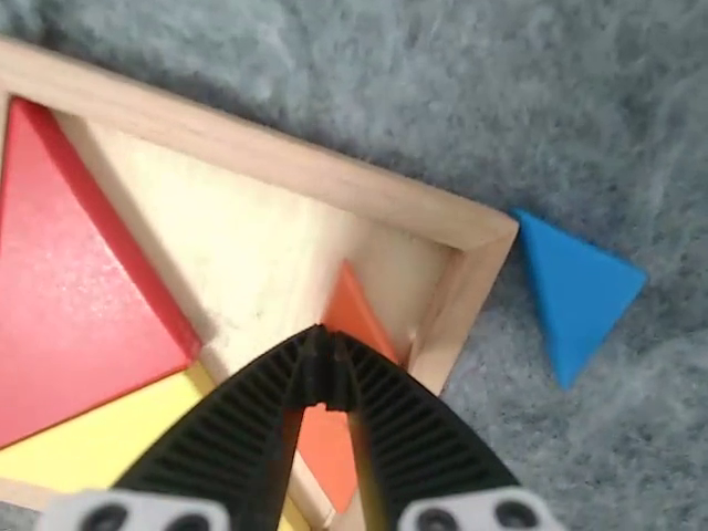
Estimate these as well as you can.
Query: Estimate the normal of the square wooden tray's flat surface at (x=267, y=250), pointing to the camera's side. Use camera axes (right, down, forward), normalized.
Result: x=-0.02, y=0.38, z=-0.92
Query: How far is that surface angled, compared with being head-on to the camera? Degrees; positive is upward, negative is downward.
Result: -21
